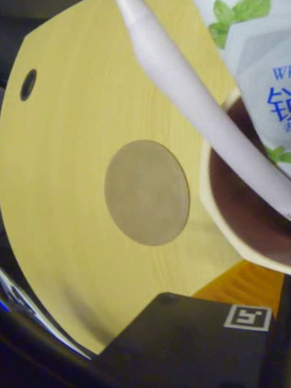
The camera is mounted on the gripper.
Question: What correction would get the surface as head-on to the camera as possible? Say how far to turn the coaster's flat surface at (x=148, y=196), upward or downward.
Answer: turn it 2 degrees up

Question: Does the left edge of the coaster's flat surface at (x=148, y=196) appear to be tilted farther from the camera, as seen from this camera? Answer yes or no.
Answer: yes

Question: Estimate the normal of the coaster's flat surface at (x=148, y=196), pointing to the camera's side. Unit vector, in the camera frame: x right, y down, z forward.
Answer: x=-0.63, y=0.01, z=-0.78

